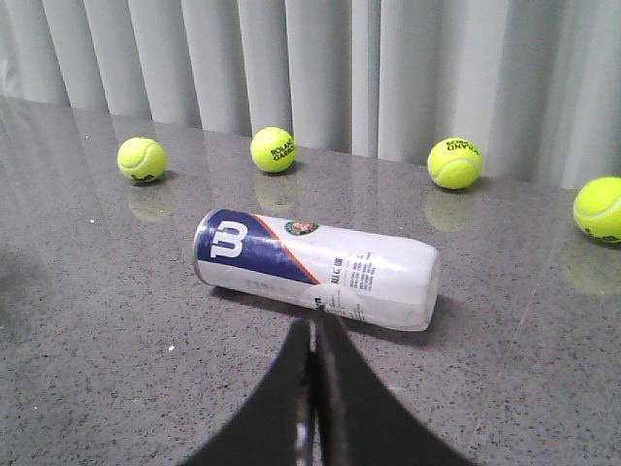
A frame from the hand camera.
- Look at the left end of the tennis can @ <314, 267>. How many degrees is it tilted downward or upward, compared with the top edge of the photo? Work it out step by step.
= Ends: left <194, 240>; right <436, 295>
Result: up by 13°
